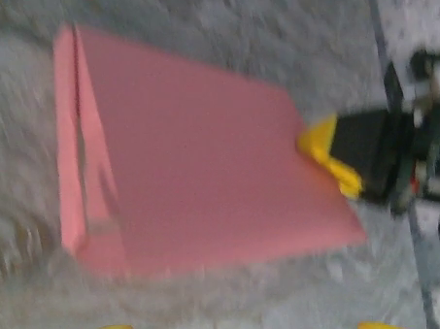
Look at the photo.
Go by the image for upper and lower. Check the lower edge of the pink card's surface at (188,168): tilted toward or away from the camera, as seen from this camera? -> Toward
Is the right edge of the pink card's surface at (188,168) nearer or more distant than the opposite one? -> More distant
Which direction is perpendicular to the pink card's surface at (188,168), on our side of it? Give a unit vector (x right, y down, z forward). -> (0.55, -0.56, -0.61)
